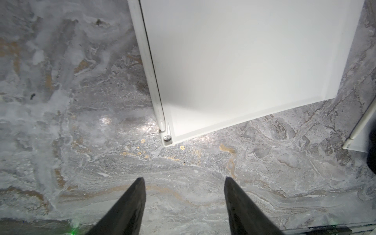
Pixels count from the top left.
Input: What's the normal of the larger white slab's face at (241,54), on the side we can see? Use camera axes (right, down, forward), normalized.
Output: [0.25, 0.37, -0.90]
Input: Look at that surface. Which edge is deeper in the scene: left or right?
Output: the right edge
